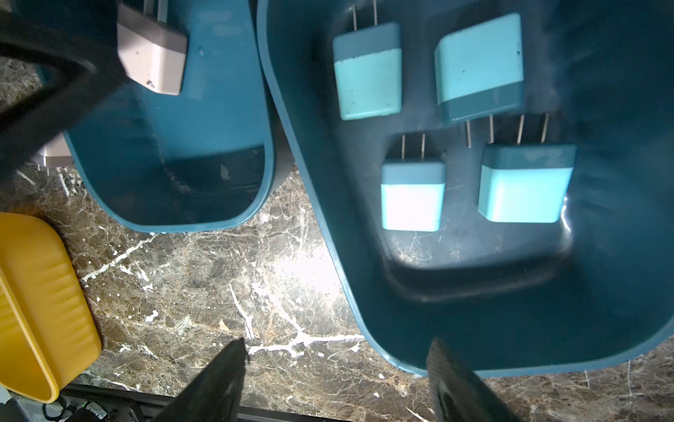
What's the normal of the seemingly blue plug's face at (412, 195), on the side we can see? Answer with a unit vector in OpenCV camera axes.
x=-0.23, y=0.32, z=-0.92
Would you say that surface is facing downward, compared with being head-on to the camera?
Yes.
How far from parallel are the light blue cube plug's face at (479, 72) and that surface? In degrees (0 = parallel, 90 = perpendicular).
3 degrees.
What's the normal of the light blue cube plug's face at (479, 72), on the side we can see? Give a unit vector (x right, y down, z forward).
x=-0.24, y=0.28, z=-0.93
